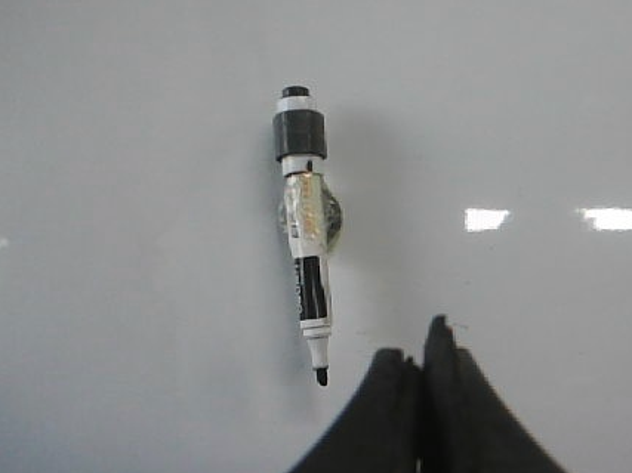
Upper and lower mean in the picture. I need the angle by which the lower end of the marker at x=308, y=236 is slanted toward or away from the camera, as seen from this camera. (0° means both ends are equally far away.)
toward the camera by 6°
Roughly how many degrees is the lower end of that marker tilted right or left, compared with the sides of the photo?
right by 5°
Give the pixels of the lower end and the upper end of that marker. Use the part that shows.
x=320, y=385 and x=296, y=86
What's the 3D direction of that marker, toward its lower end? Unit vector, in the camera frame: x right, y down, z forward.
[0.08, 0.99, -0.09]
